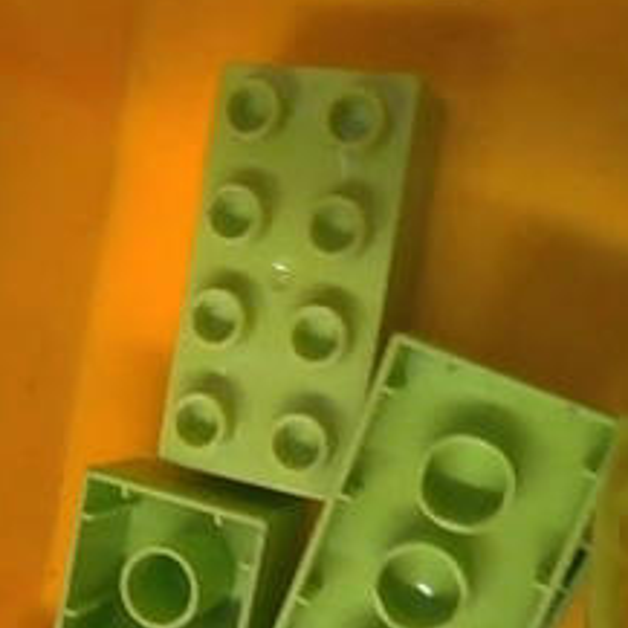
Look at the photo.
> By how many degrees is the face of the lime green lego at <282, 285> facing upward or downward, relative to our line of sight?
5 degrees up
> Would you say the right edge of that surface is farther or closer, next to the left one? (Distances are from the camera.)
Closer
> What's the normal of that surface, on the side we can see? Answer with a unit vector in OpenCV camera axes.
x=-0.28, y=-0.05, z=-0.96
